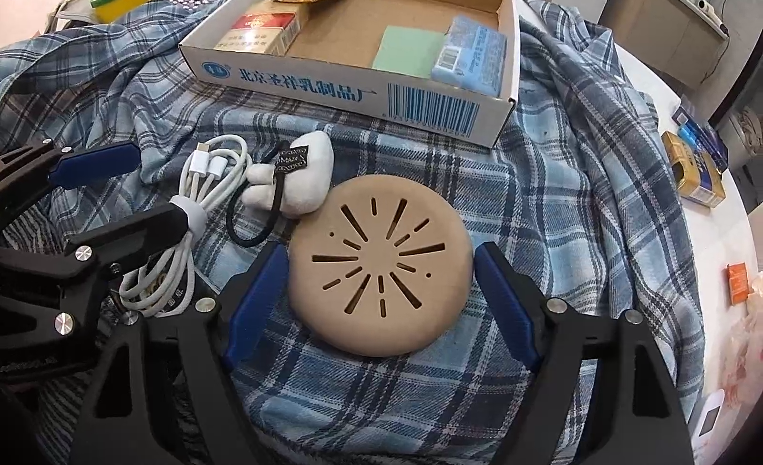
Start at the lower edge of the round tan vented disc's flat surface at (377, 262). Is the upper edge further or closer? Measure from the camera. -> further
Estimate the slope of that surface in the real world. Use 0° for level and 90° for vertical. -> 2 degrees
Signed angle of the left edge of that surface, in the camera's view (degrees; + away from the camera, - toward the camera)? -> 3
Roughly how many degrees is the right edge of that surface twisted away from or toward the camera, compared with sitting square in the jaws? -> toward the camera by 2 degrees
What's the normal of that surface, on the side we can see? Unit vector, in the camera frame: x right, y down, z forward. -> (-0.04, -0.37, -0.93)
